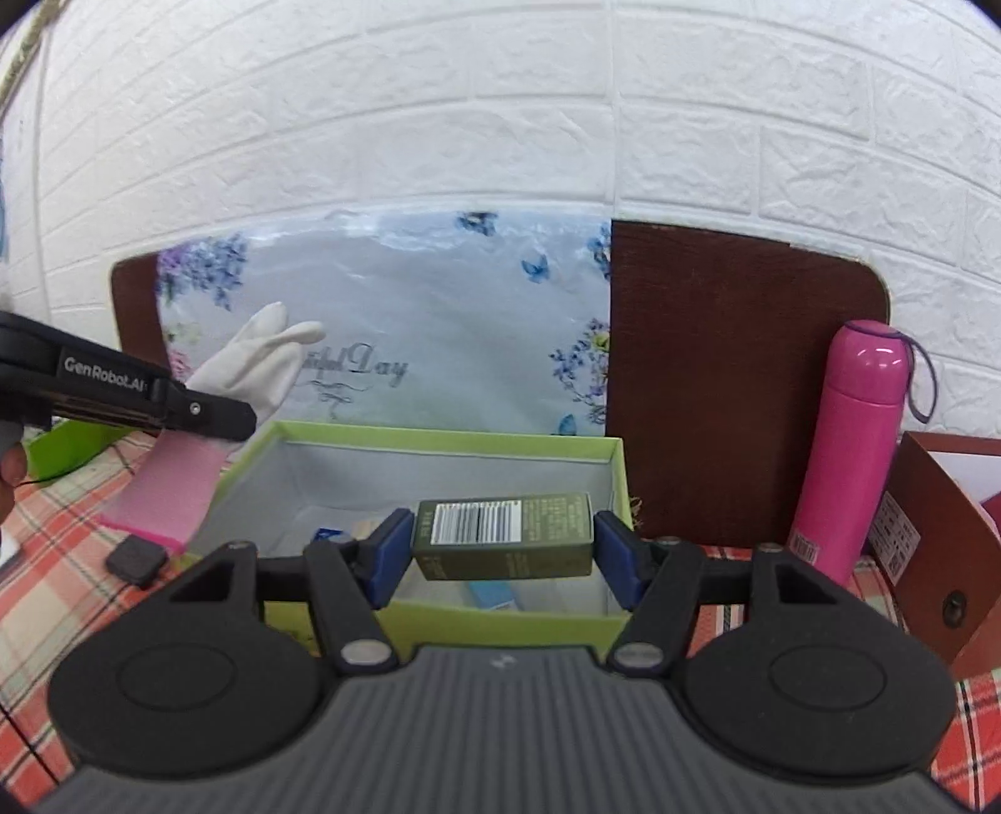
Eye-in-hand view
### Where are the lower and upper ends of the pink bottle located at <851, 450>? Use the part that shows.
<814, 575> and <871, 321>

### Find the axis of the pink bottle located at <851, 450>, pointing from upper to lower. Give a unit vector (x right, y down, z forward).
(0.04, 0.95, 0.31)

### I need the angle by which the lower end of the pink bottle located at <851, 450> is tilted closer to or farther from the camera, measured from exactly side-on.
Farther from the camera by 21°.

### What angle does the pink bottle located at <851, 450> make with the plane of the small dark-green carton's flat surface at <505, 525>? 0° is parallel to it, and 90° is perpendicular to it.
70°.

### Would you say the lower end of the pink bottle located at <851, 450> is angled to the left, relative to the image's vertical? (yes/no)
Yes.

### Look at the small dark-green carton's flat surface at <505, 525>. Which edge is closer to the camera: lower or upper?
The lower edge.

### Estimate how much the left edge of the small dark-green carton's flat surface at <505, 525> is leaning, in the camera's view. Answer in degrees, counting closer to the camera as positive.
-7

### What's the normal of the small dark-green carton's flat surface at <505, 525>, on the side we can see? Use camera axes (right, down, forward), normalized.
(-0.10, -0.79, -0.61)

